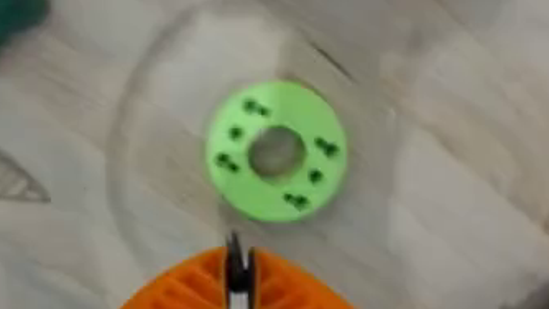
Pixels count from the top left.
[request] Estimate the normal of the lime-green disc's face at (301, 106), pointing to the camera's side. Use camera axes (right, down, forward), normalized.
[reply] [0.06, 0.18, -0.98]
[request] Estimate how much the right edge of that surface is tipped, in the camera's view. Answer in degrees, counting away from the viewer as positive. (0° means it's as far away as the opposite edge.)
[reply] 6
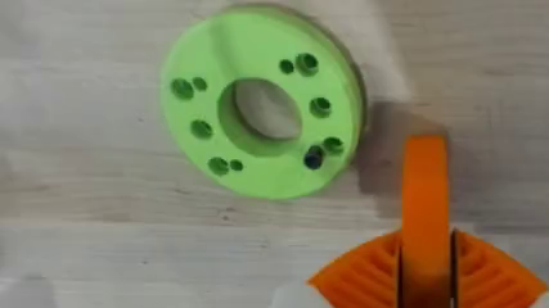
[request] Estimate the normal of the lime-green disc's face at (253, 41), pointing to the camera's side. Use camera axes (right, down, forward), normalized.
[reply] [-0.27, 0.43, -0.86]
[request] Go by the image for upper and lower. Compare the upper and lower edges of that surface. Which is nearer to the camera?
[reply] the upper edge
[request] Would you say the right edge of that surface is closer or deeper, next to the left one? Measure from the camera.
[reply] closer
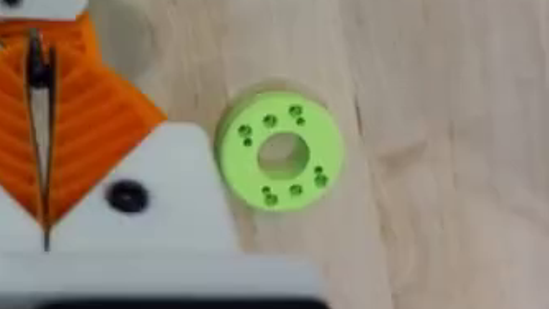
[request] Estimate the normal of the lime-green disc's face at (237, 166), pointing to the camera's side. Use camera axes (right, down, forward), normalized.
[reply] [0.36, 0.33, -0.87]
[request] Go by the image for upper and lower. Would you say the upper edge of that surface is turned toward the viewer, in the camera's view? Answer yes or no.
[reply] yes
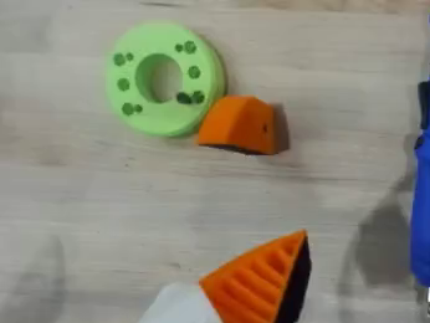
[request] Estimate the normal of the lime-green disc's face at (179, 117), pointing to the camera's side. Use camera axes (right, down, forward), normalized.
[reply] [-0.44, -0.06, -0.90]
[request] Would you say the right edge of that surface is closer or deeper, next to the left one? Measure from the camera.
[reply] closer
